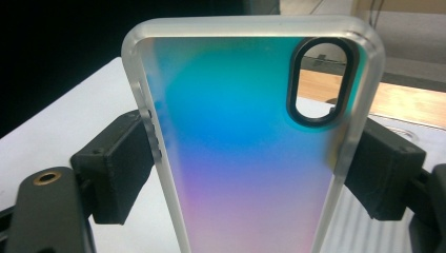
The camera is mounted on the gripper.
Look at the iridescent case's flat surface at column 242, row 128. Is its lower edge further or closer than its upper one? Further.
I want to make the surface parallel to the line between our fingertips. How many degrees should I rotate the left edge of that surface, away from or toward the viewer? Turn it 7° toward the viewer.
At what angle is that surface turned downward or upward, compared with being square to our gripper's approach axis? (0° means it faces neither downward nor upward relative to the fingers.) 15° down.
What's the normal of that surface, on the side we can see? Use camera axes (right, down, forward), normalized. x=-0.12, y=0.53, z=-0.84
